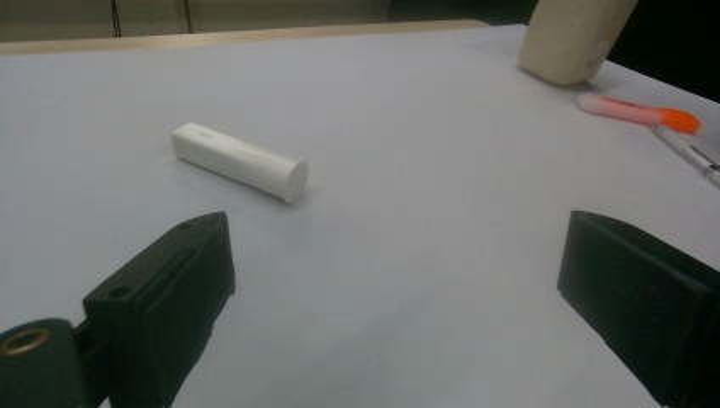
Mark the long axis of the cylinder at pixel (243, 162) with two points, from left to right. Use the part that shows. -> (171, 134) and (307, 187)
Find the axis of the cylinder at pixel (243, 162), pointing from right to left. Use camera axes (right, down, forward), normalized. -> [-0.89, -0.35, 0.29]
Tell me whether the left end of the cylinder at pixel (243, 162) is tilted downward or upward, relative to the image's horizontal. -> Up.
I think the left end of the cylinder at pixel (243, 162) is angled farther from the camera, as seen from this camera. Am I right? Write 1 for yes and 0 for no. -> 1
